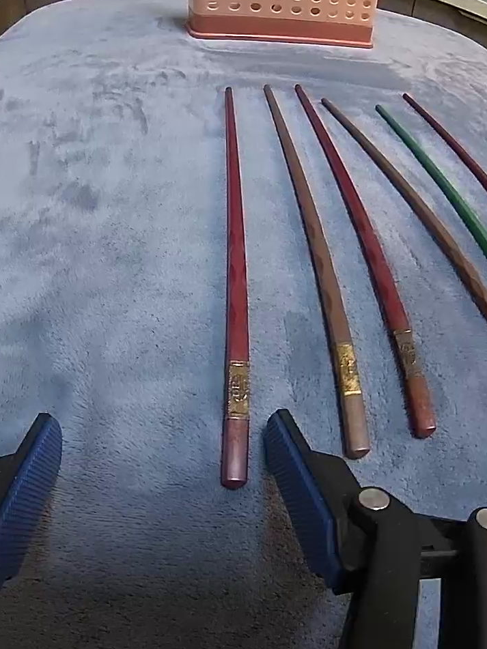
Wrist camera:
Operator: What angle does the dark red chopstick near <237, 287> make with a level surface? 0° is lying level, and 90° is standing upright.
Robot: 1 deg
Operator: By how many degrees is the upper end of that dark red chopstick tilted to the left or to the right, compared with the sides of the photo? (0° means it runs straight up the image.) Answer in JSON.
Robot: {"direction": "left", "degrees": 1}
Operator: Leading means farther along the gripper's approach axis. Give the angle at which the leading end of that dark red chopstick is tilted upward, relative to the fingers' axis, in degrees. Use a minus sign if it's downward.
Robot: 39
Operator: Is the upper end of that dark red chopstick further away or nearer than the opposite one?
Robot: further away
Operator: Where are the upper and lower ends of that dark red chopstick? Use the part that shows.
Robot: <228, 87> and <233, 488>
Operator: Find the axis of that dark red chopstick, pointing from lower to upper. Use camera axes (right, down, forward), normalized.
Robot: x=-0.01, y=-0.83, z=0.55
